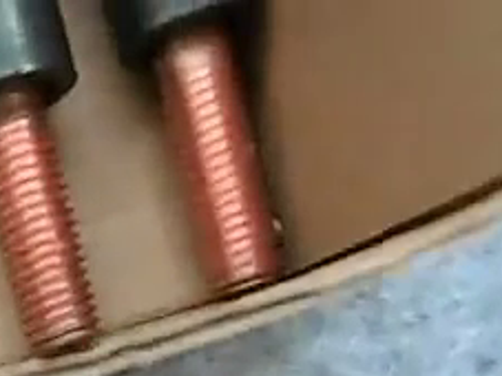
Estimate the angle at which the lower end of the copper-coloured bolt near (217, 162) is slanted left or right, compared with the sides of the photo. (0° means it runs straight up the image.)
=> 13 degrees right
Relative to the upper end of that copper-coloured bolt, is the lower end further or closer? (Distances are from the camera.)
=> closer
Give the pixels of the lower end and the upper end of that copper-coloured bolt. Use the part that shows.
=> (247, 288) and (186, 28)
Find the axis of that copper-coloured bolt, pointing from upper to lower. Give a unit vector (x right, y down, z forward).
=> x=0.27, y=0.96, z=-0.11
